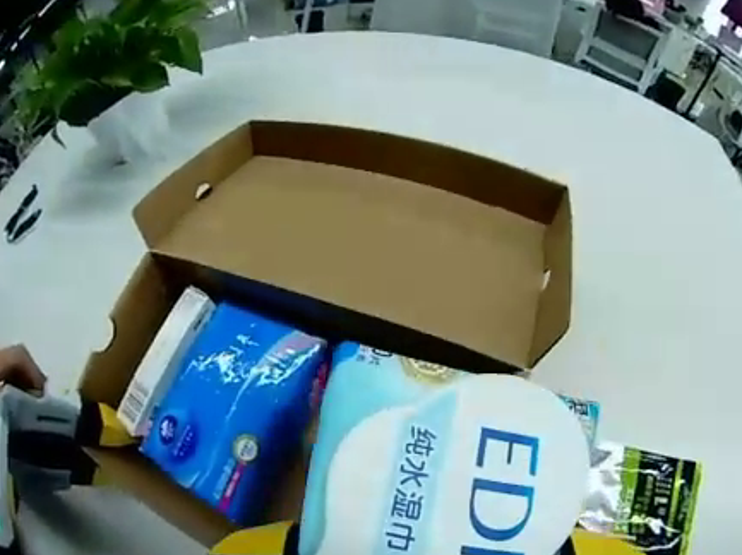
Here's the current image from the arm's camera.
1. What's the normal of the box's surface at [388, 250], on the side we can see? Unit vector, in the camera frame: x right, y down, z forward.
(-0.01, -0.69, -0.72)
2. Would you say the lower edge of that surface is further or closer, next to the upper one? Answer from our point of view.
Closer
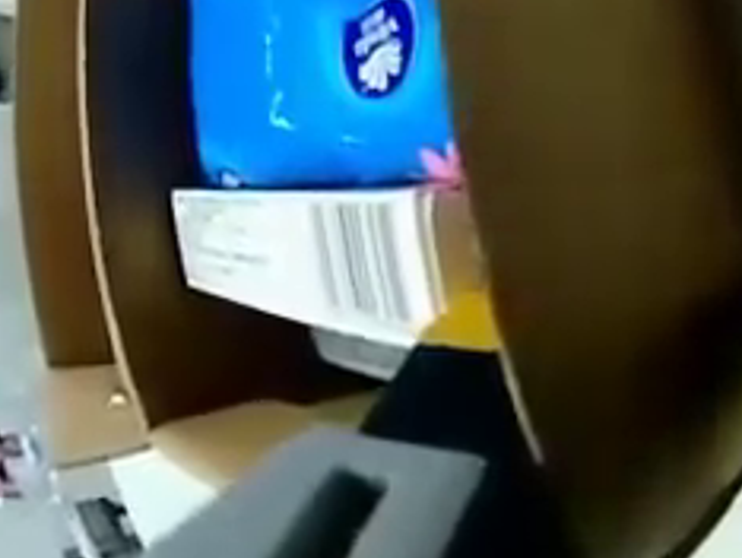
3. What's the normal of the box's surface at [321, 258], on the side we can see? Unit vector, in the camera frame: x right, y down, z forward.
(-0.77, 0.24, -0.58)
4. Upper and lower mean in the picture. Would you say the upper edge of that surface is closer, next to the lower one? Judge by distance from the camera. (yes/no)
Yes
